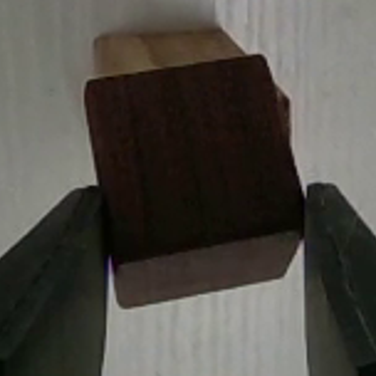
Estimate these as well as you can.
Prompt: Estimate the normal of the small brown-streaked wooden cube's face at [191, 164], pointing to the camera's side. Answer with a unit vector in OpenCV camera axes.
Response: (0.03, -0.30, -0.95)

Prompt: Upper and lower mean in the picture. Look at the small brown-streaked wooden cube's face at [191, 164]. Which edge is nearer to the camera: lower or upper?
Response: Lower

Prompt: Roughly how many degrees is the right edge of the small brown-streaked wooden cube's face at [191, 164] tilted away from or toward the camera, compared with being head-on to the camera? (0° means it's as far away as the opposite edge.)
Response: 2° away

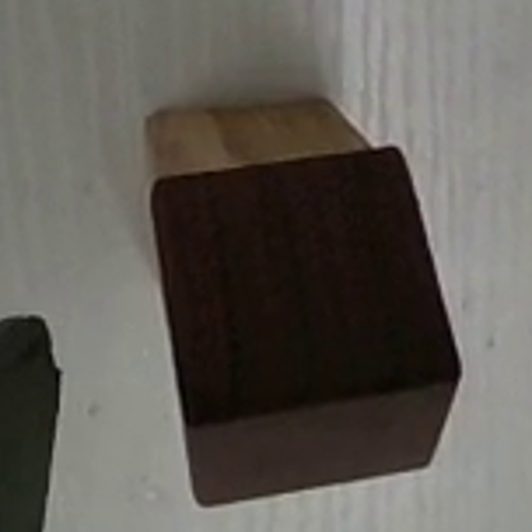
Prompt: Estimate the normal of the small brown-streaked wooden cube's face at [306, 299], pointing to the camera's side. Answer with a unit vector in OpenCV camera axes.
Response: (0.01, -0.44, -0.90)

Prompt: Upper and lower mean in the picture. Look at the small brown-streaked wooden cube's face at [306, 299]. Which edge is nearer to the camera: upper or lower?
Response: Lower

